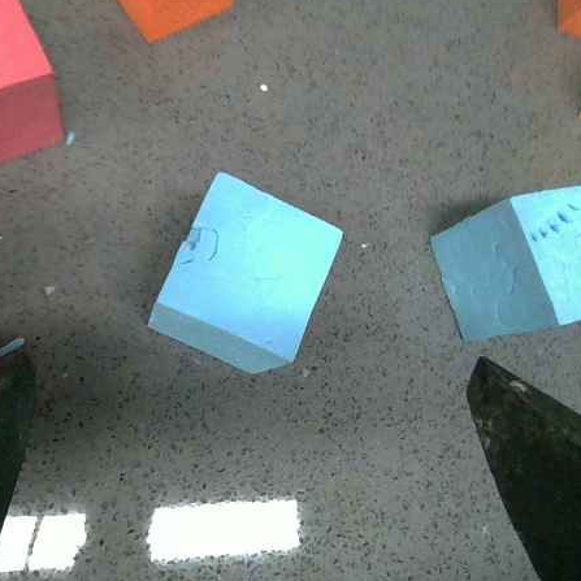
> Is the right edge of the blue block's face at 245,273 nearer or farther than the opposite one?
farther
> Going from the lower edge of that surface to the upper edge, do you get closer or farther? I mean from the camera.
farther
